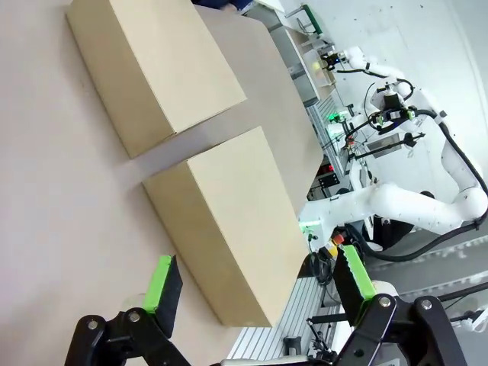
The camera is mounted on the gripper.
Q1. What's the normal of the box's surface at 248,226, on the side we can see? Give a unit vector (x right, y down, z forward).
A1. (0.79, -0.23, -0.57)

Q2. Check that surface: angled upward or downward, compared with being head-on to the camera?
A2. up

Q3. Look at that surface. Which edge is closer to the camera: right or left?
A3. left

